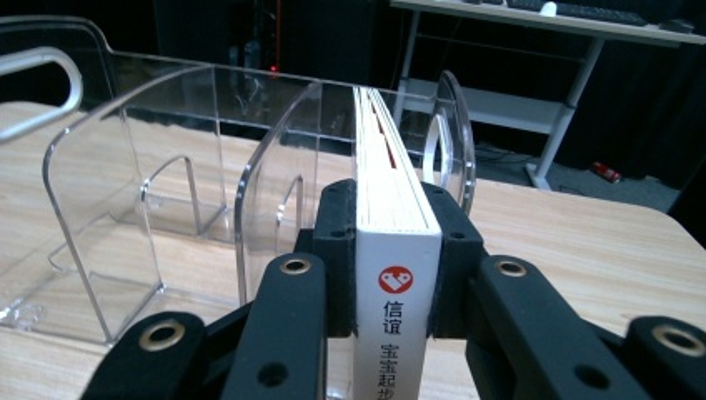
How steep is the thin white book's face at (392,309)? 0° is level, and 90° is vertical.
80°
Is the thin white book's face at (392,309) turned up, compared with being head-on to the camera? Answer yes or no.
no
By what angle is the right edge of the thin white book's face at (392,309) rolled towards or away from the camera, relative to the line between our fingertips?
away by 2°
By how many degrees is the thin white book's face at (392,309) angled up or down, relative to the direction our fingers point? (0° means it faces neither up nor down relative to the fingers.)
down by 6°
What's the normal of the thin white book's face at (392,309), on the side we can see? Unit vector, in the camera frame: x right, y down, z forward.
[0.03, 0.41, -0.91]
